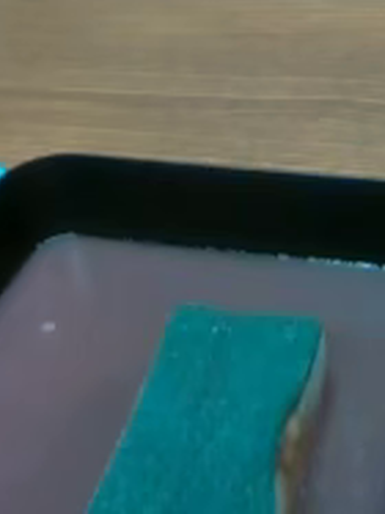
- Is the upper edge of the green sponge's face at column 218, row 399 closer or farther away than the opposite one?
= farther away
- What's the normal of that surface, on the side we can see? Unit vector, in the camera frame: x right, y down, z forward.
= x=-0.11, y=-0.78, z=-0.61
